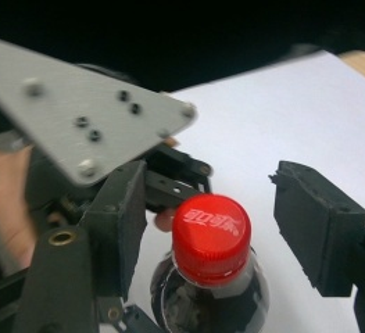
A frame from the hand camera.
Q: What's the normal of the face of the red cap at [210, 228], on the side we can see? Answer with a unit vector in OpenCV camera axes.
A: [-0.03, -0.64, -0.77]
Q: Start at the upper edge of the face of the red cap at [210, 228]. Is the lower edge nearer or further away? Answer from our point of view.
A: Nearer
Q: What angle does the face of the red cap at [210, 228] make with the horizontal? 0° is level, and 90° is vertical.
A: 4 deg
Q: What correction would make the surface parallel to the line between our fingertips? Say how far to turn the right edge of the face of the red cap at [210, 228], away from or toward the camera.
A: Turn it 2 deg away from the camera
